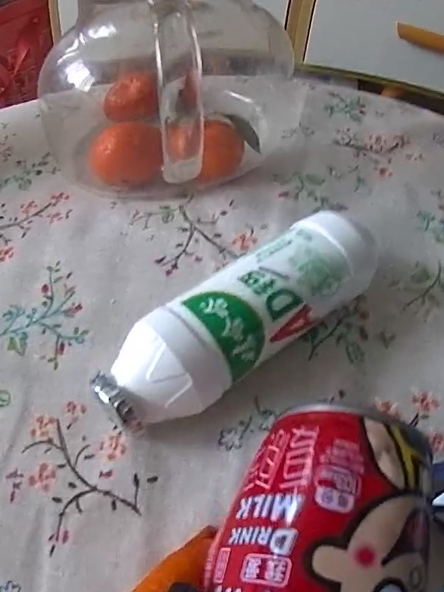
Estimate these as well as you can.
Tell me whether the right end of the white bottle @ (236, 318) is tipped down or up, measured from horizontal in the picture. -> Up.
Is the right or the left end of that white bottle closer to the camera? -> Left.
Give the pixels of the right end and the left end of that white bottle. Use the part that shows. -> (367, 229) and (114, 418)
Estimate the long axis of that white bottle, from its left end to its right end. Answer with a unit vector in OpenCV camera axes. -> (0.76, -0.55, 0.35)
